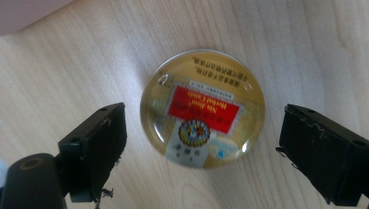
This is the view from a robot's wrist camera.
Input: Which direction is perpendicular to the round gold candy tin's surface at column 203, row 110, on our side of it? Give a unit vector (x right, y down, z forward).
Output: x=-0.04, y=0.24, z=-0.97
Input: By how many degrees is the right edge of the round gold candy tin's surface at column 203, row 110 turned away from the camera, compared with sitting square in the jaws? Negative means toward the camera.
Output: -3
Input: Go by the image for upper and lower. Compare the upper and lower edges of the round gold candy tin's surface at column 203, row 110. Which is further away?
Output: the lower edge
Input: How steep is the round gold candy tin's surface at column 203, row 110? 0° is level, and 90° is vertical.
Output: 5°
